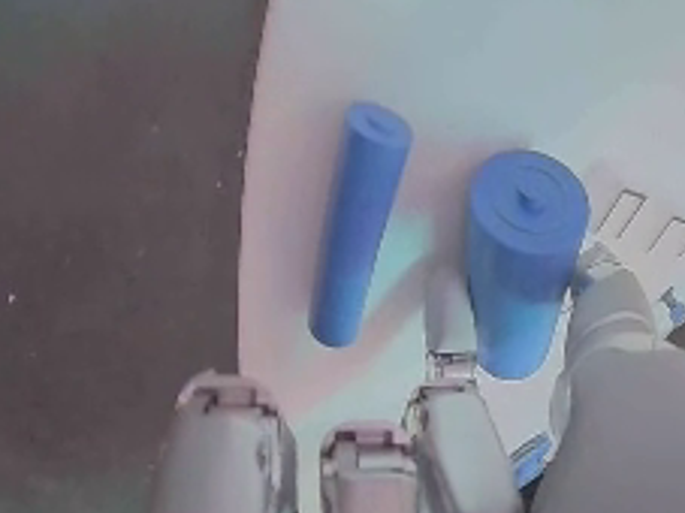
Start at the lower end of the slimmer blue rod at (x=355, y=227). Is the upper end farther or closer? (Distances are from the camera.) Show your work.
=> Ends: upper (x=384, y=108); lower (x=332, y=347)
Axis, lower to upper (right, down, forward): (0.18, -0.76, -0.62)
Result: Closer.
